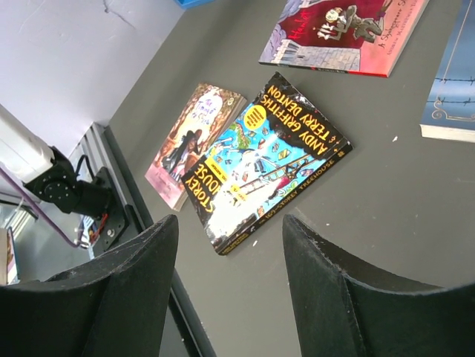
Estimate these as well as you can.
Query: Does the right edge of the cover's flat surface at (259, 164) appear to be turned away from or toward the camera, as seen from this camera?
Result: toward
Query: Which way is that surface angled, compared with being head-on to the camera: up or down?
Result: up
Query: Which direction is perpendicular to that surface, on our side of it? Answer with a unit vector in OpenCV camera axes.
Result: (-0.56, -0.23, -0.80)
